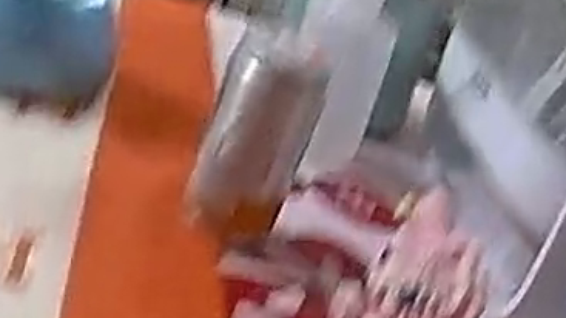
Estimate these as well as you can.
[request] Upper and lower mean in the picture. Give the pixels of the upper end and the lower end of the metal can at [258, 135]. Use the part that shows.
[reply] [290, 34] and [223, 236]
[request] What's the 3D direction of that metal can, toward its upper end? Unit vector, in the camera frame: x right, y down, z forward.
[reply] x=0.35, y=-0.88, z=-0.32
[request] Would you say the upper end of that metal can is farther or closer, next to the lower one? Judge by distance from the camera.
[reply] closer
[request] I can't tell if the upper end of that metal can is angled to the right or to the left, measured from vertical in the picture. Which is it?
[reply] right
